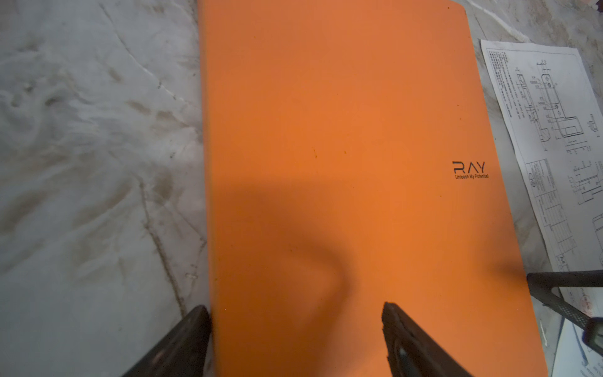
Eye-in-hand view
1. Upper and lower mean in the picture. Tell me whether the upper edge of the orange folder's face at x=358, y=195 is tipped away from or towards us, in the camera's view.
Away
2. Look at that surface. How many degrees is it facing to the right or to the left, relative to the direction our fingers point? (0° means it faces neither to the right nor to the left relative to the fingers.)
20 deg right
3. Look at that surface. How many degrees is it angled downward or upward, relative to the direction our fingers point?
35 deg up
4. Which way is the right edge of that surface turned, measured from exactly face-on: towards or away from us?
Away
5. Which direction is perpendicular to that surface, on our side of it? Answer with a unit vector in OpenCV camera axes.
x=0.32, y=-0.18, z=-0.93
